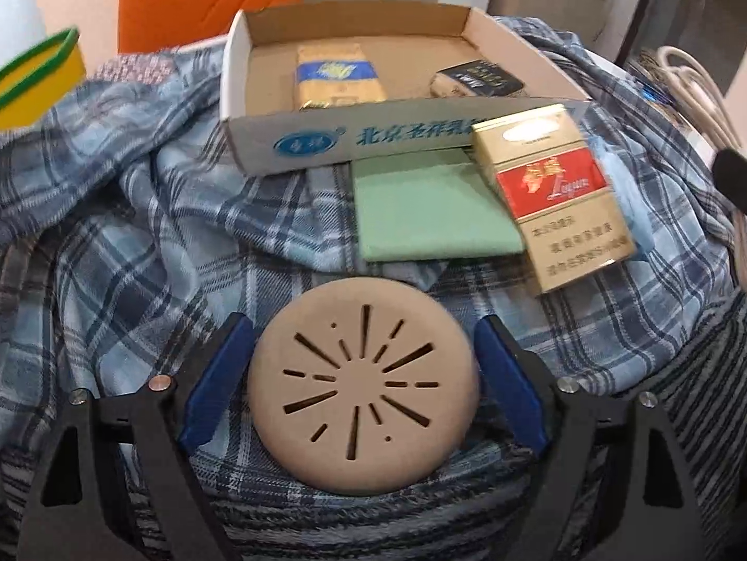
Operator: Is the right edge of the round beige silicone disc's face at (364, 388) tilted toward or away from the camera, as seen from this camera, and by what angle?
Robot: 2° toward the camera
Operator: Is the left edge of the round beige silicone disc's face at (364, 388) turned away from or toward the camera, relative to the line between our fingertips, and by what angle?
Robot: 4° away from the camera
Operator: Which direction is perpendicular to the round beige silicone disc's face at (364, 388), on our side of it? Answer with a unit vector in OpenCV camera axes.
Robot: x=-0.01, y=-0.43, z=-0.90
